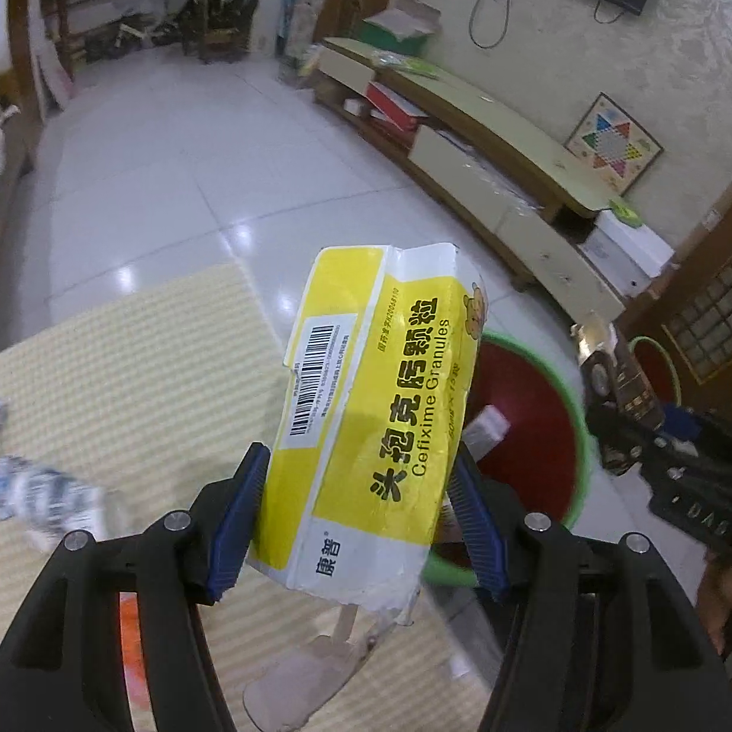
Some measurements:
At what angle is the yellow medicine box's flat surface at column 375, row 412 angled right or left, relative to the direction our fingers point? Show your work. Normal (right, down, forward): [-0.09, -0.41, -0.91]
Fingers: [-0.03, -0.28, 0.96]
Result: Left by 9 deg
